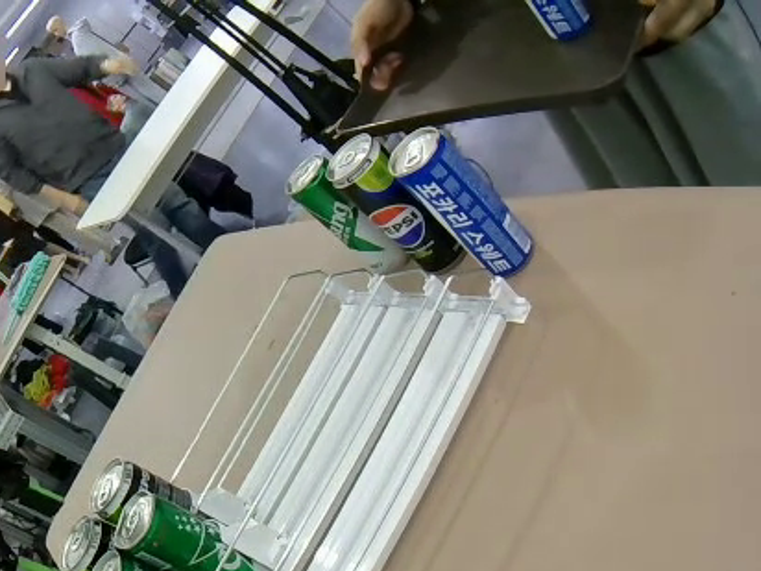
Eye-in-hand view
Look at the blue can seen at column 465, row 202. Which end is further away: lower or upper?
lower
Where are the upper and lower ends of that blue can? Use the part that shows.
column 404, row 138 and column 522, row 268
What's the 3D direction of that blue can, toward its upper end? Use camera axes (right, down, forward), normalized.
[-0.65, -0.60, -0.46]
